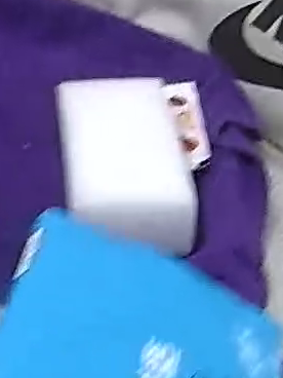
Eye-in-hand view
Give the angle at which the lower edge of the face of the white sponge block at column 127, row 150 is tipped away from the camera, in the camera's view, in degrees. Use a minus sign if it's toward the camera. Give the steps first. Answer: Normal (right, down, forward): x=0.05, y=-0.70, z=-0.72
Result: -47
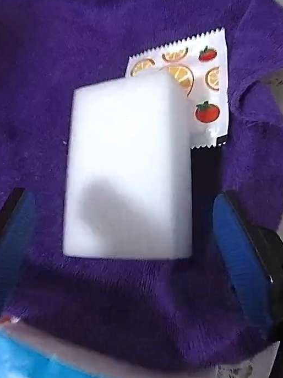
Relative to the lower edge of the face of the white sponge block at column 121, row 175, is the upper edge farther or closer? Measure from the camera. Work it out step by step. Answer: Normal (right, down, forward): x=-0.38, y=-0.13, z=-0.92
Result: farther
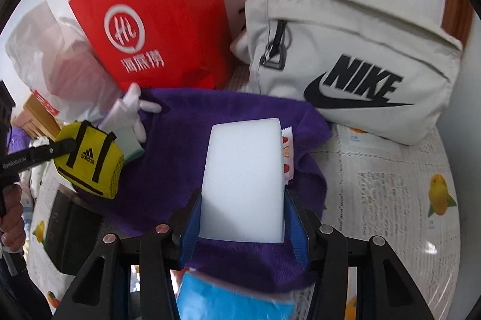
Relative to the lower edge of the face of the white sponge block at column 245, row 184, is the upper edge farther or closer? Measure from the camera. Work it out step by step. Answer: Normal (right, down, forward): x=-0.30, y=-0.35, z=-0.89
Result: farther
